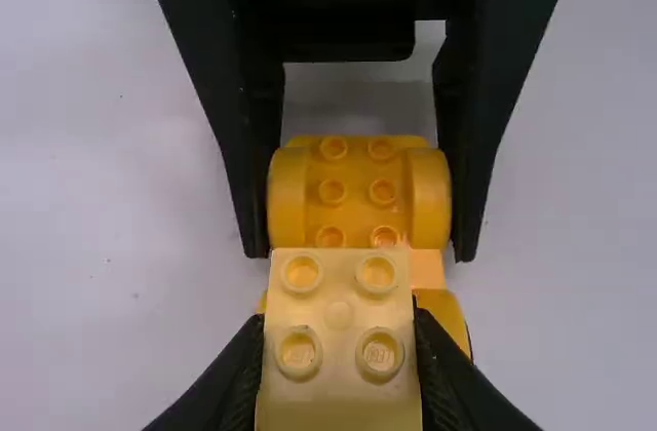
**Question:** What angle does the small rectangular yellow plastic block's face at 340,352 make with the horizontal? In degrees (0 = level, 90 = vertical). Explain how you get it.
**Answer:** Normal (right, down, forward): (-0.09, -0.39, -0.92)
Up: (-0.04, -0.37, -0.93)
Result: 3 degrees

